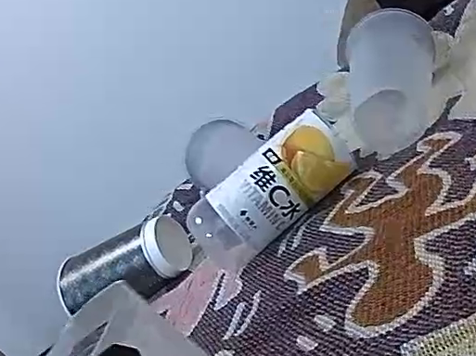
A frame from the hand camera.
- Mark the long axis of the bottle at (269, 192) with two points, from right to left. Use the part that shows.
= (338, 133) and (203, 254)
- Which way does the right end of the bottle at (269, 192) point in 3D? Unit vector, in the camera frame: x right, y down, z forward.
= [0.74, -0.67, -0.05]
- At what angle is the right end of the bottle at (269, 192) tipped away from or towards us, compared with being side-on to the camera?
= Towards us by 2 degrees
